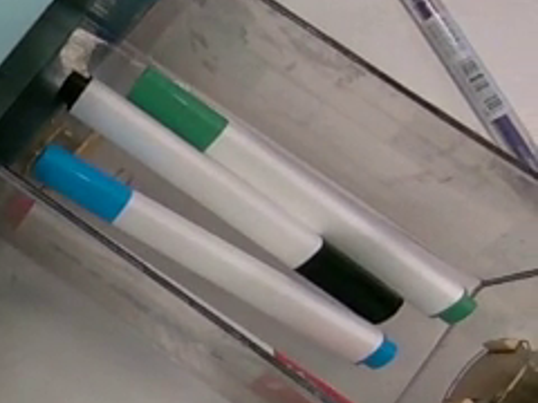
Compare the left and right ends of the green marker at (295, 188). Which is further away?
Right
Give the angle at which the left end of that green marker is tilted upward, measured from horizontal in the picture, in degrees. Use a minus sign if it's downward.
34
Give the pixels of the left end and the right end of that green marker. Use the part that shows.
(136, 81) and (474, 309)
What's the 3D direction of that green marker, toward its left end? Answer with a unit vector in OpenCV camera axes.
[-0.78, -0.60, -0.18]
